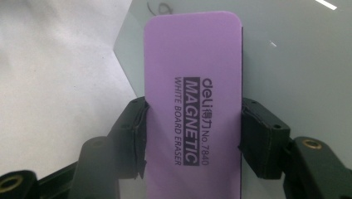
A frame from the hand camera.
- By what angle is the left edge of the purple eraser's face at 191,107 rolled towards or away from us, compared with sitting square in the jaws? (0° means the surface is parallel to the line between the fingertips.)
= 10 deg away
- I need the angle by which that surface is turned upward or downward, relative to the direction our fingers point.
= 18 deg up
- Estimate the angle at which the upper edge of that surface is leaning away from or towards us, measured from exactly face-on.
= 3 deg towards
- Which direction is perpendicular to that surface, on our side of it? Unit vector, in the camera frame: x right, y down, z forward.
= x=-0.17, y=0.00, z=-0.98
